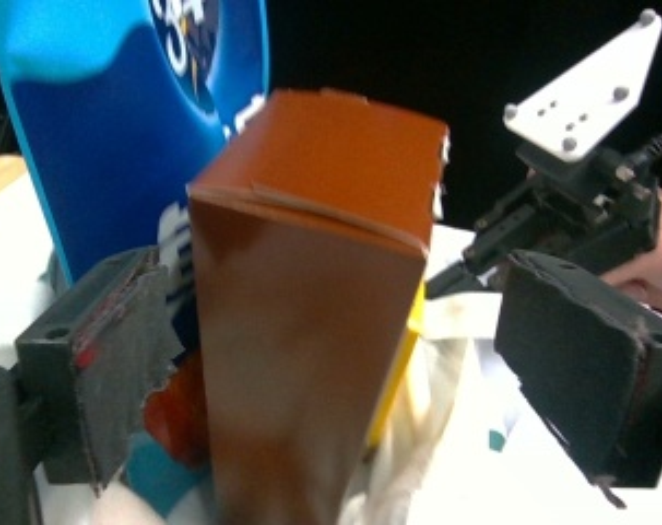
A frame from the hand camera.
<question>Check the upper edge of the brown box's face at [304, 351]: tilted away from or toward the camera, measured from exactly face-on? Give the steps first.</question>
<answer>Normal (right, down, forward): x=-0.20, y=0.61, z=-0.77
Result: toward</answer>
